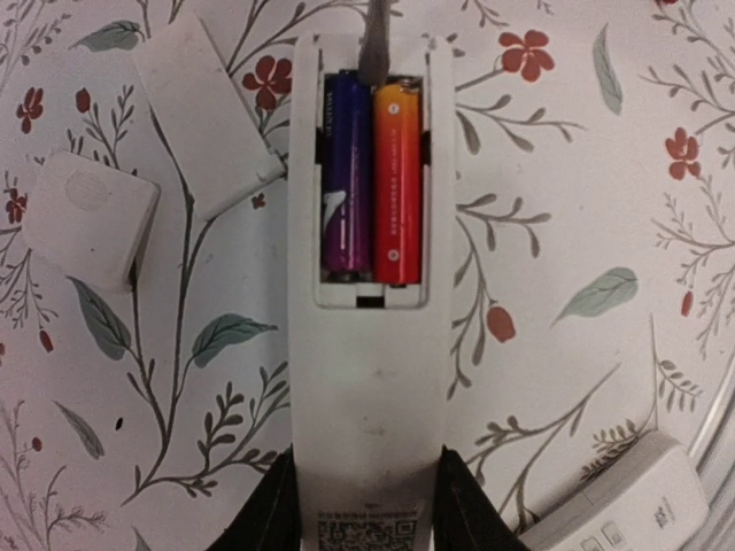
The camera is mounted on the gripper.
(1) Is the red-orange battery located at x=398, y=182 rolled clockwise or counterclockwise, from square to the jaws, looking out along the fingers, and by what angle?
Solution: 0°.
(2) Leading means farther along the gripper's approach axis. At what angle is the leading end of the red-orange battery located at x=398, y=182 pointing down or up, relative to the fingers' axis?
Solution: 69° up.
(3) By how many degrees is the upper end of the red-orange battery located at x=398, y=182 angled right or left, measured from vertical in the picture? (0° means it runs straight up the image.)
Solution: 0°.
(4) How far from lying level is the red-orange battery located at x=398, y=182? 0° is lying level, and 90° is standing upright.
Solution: 0°.
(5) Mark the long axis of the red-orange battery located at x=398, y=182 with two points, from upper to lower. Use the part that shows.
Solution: x=396, y=79 and x=398, y=285
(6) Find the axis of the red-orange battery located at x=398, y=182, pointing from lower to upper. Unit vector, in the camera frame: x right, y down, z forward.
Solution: (0.00, -1.00, -0.08)
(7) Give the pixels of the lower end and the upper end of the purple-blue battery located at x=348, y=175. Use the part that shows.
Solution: x=349, y=279 and x=348, y=71
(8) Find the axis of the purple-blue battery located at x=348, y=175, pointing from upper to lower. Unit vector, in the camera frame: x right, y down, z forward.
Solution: (0.01, 1.00, 0.08)
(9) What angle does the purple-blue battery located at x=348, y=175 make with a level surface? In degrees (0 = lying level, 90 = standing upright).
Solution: 1°.
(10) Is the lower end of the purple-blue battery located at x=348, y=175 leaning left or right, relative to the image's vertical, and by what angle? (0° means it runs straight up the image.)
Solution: 0°.
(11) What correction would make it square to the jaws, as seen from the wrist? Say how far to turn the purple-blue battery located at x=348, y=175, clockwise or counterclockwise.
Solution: 0°.
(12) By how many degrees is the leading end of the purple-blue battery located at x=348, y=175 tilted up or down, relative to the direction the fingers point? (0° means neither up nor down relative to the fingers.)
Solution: 68° up.
